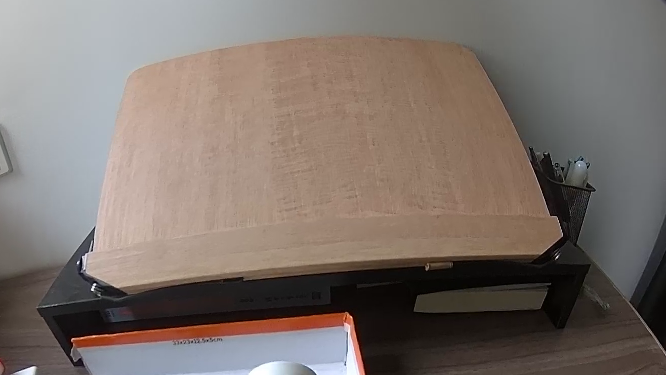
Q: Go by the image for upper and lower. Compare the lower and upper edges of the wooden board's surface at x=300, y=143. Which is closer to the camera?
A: Lower
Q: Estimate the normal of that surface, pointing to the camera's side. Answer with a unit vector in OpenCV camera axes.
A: [0.04, -0.54, -0.84]
